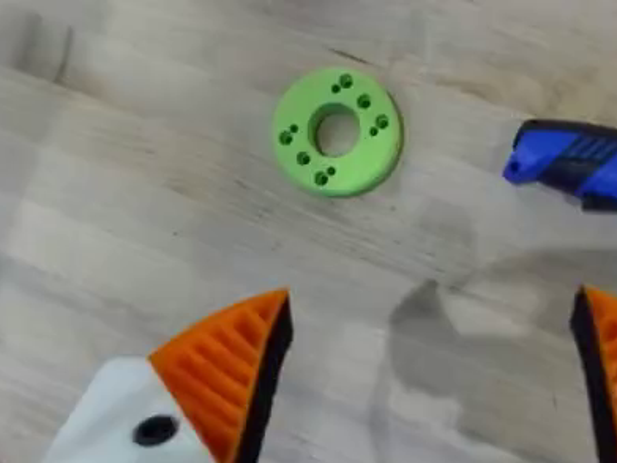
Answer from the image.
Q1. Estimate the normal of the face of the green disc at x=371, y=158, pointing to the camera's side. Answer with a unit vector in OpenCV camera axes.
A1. [-0.29, -0.06, -0.95]

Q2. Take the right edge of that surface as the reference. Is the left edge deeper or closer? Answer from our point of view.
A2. deeper

